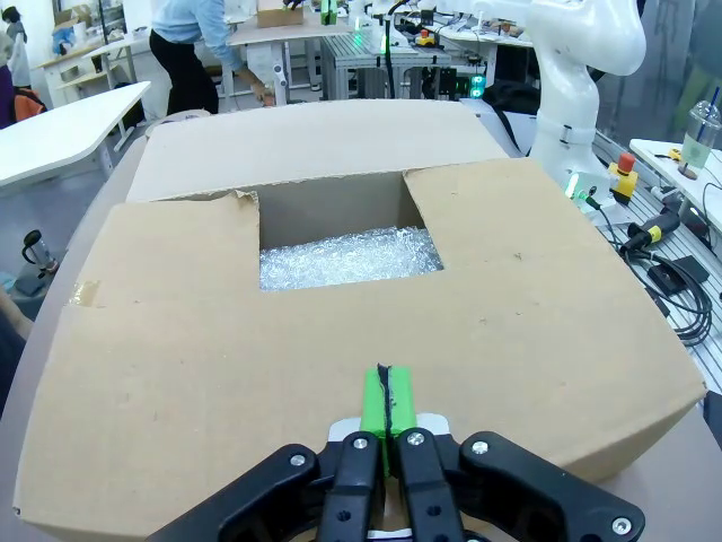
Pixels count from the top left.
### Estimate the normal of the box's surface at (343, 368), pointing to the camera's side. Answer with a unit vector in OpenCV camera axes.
(-0.01, -0.76, -0.65)

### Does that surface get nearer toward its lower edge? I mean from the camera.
yes

